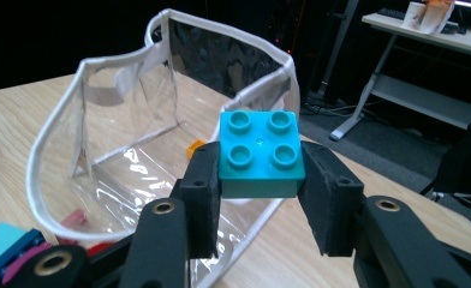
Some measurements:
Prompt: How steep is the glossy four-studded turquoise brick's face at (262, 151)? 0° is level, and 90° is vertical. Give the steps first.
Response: Normal (right, down, forward): [-0.02, -0.58, -0.82]
Up: [0.14, -0.80, -0.59]
Result: 20 degrees

